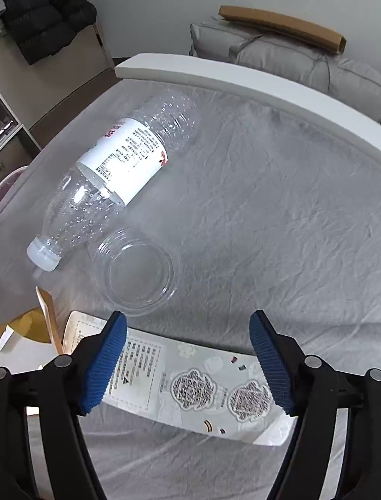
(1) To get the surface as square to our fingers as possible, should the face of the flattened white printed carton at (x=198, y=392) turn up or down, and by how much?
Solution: Turn it down by 33°.
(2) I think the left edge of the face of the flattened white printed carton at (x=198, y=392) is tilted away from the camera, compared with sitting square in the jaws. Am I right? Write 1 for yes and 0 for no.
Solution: 1
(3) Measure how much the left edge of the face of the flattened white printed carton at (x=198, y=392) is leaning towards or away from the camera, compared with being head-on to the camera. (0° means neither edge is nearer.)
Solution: Away by 8°.
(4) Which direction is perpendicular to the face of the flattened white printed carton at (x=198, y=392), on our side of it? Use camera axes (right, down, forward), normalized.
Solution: (-0.16, -0.33, -0.93)
